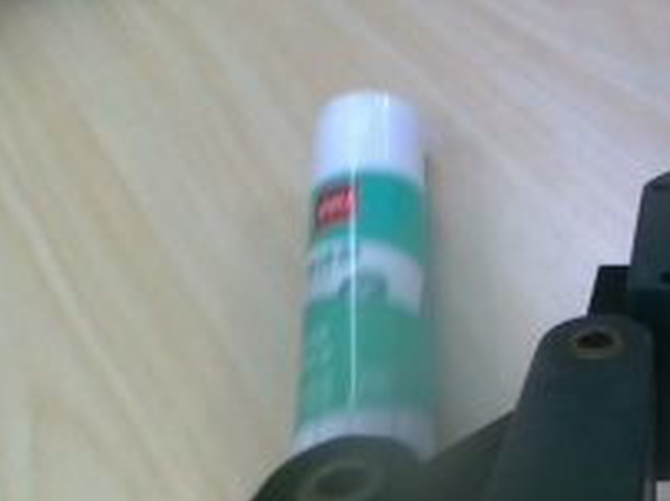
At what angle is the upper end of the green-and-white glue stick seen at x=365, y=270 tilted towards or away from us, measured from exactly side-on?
34 deg away.

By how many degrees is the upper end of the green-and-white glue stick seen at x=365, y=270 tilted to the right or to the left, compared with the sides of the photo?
2 deg right.

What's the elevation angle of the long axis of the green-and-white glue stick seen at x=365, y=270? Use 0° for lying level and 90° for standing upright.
0 deg.

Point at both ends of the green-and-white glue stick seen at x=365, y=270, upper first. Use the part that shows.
x=370, y=90 and x=360, y=460

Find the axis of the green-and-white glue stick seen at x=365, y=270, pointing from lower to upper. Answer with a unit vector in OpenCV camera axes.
[0.03, -0.83, 0.55]

